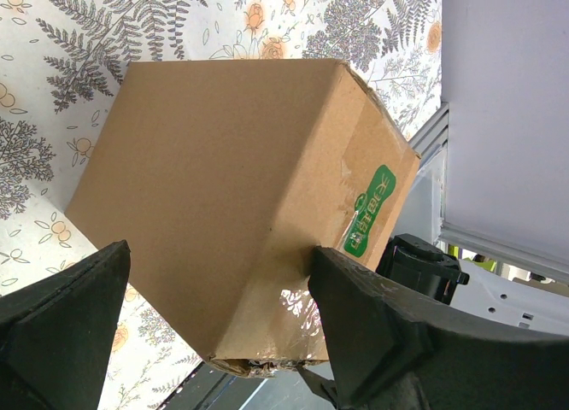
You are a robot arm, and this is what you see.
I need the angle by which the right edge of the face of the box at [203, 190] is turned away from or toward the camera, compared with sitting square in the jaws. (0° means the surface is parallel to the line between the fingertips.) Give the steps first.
Normal (right, down, forward): (-0.57, -0.29, -0.76)
Line between the fingertips: (0.99, 0.00, 0.16)
Result: 44 deg toward the camera
